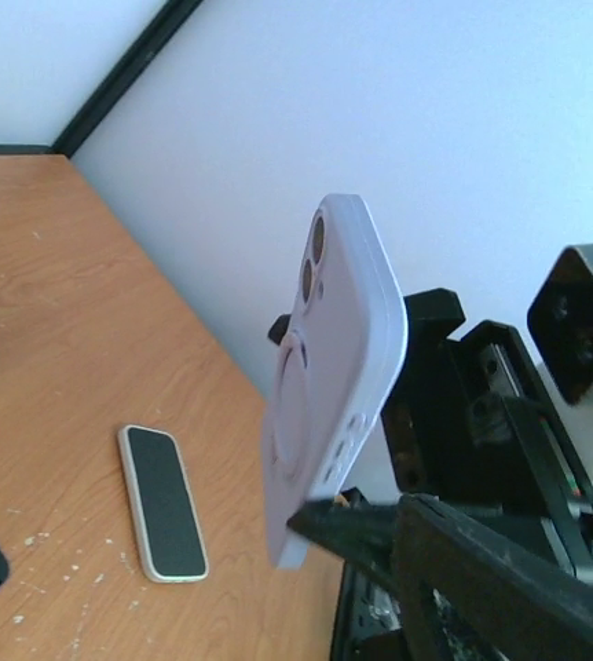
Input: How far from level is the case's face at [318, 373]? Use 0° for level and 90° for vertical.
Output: 51°
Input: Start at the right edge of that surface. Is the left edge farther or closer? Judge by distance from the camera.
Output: farther
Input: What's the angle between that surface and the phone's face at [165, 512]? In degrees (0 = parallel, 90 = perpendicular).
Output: 52°
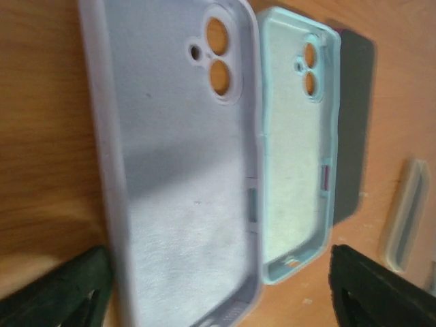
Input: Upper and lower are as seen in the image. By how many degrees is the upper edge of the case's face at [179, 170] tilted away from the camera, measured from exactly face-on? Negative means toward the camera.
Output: -9
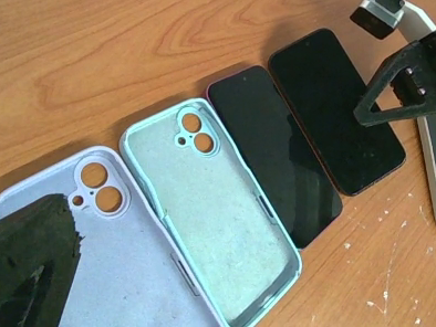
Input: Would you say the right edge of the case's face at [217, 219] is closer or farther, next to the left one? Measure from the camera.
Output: farther
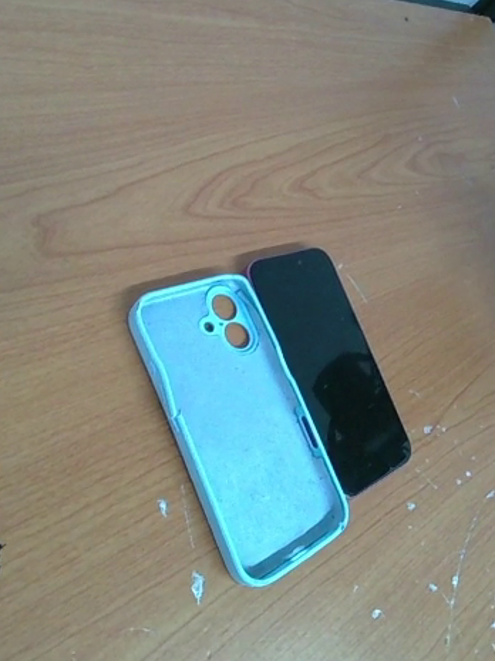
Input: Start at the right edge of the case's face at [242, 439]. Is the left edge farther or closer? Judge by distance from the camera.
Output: closer
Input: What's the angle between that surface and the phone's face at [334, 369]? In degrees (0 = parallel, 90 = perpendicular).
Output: 1°
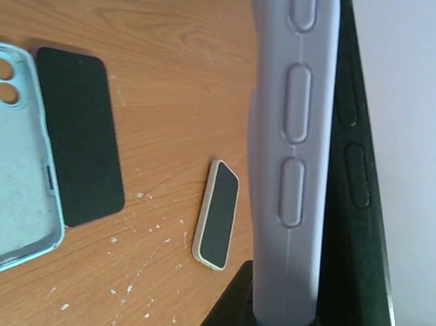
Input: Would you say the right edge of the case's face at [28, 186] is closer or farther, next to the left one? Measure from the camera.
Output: farther
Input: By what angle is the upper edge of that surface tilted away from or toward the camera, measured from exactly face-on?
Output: 3° away
